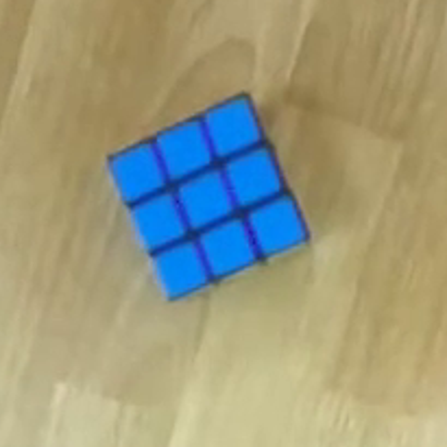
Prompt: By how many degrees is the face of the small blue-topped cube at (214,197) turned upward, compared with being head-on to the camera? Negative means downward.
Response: 0

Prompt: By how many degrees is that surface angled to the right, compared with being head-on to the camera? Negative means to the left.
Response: -5

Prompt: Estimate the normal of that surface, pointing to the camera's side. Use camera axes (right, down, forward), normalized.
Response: [-0.08, 0.02, -1.00]

